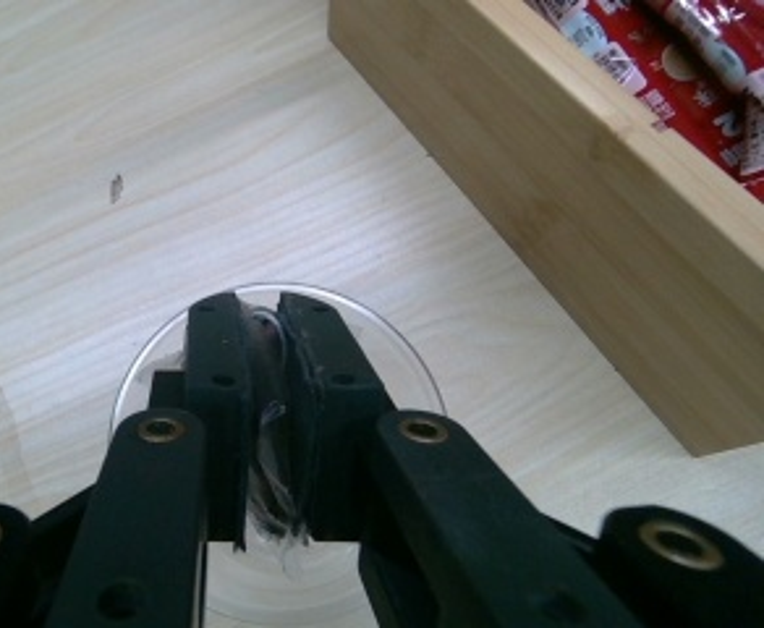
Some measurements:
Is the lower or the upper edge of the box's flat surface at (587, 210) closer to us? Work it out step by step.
Normal (right, down, forward): x=-0.84, y=0.46, z=-0.29
Result: The upper edge

